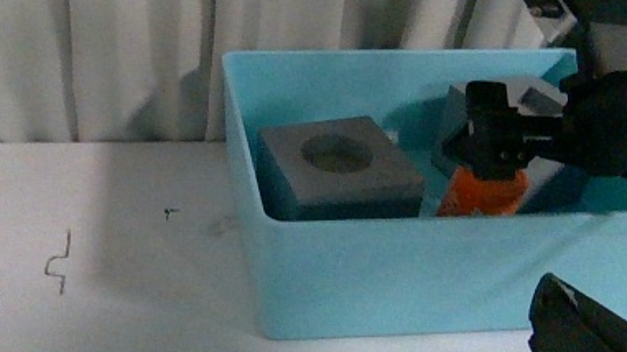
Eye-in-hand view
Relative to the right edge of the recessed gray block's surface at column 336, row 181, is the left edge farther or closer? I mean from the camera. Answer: Closer
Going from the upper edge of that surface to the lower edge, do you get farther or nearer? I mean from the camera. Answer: Nearer
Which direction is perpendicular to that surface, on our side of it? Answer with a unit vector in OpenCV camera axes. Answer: [0.09, -0.80, -0.59]
